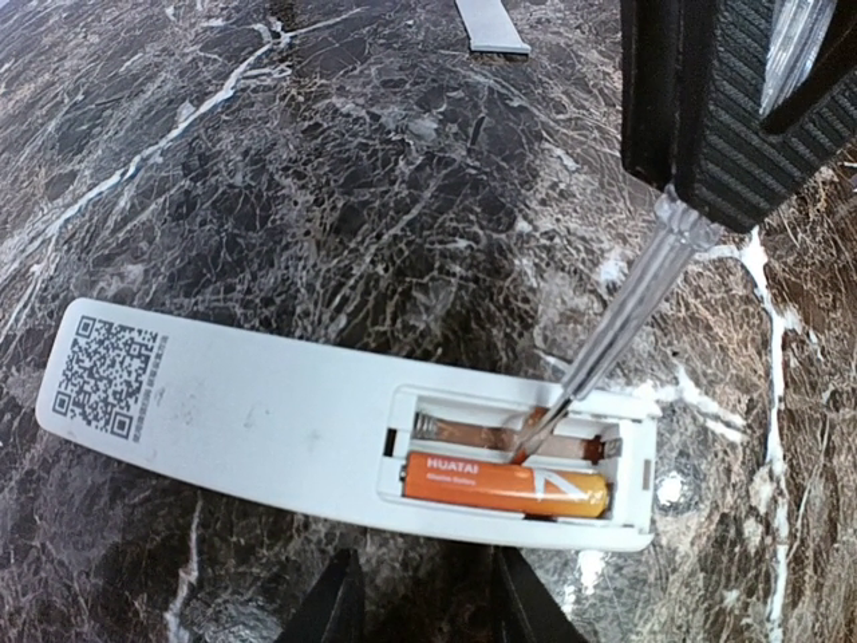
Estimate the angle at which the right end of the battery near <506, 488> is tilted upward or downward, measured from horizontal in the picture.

7 deg down

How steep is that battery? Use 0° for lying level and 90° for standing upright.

1 deg

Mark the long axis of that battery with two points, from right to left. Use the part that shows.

<608, 499> and <405, 473>

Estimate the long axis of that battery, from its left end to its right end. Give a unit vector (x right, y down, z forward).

(0.98, 0.18, 0.01)

